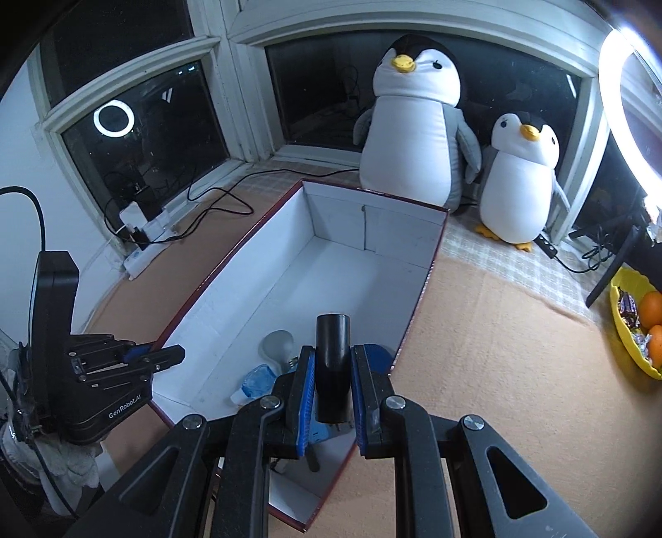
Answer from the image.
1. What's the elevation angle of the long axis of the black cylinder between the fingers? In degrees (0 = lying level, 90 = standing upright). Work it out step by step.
Ends: lower [332, 423]; upper [333, 313]
Axis, upper to lower (right, down, forward): x=-0.01, y=0.93, z=-0.36
Up: x=-0.11, y=-0.65, z=-0.75
Result: 20 deg.
